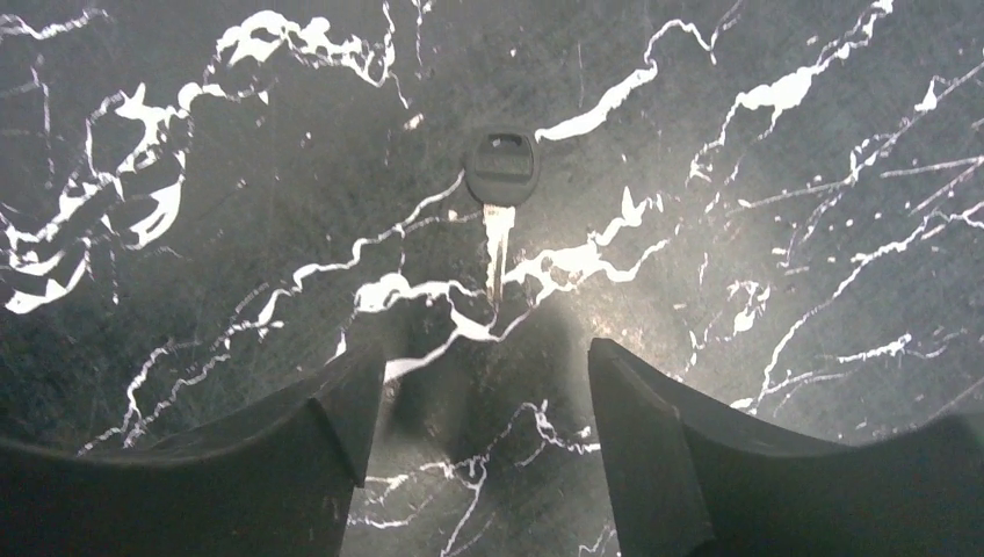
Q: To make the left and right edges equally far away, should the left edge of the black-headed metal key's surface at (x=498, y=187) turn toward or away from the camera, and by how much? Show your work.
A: Normal (right, down, forward): [-0.02, -0.02, -1.00]
Result: turn it toward the camera by 1 deg
